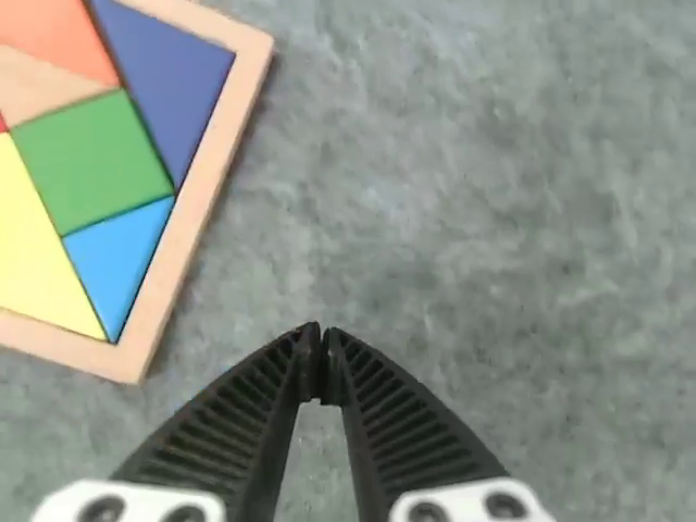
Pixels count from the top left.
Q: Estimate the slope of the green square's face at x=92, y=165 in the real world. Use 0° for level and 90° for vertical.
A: 1 deg
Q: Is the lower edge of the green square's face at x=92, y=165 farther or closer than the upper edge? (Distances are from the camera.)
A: Closer
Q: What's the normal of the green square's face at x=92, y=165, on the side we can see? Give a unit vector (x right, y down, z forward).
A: (0.15, -0.08, -0.99)
